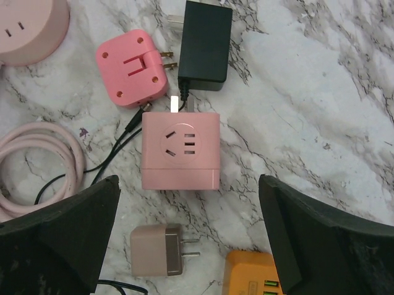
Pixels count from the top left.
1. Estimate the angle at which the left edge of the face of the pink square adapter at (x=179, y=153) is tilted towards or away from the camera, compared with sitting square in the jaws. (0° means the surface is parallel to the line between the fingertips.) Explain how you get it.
Normal (right, down, forward): x=0.01, y=-0.06, z=-1.00
Line between the fingertips: x=1.00, y=-0.02, z=-0.02
Result: 2° towards
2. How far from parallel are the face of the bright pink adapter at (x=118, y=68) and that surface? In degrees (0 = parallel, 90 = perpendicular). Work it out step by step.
Normal (right, down, forward): x=-0.06, y=-0.03, z=-1.00
Other normal: x=0.01, y=-0.06, z=-1.00
Result: 4°
